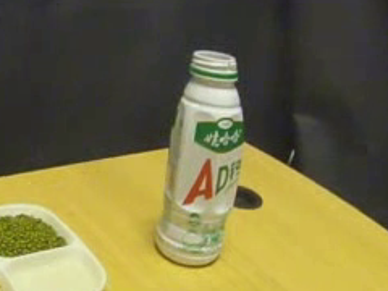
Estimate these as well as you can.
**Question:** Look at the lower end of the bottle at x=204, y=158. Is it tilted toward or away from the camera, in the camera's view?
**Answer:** Away

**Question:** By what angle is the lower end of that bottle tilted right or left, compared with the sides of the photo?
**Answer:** Left by 8 degrees

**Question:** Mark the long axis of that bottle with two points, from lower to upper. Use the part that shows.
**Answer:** x=184, y=264 and x=212, y=51

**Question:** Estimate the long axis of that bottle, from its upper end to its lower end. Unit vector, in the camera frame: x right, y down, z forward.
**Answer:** [-0.14, 0.95, 0.26]

